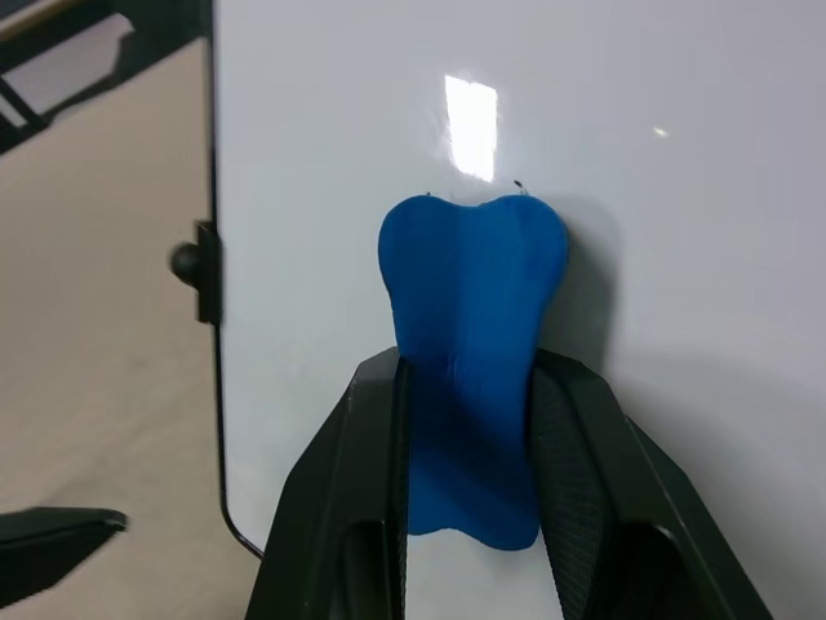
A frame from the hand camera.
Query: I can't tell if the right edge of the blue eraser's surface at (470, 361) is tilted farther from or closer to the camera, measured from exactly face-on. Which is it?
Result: closer
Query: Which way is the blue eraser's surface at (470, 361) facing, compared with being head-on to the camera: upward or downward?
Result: down
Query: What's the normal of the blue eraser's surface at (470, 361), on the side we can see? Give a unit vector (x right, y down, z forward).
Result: [-0.35, 0.11, -0.93]
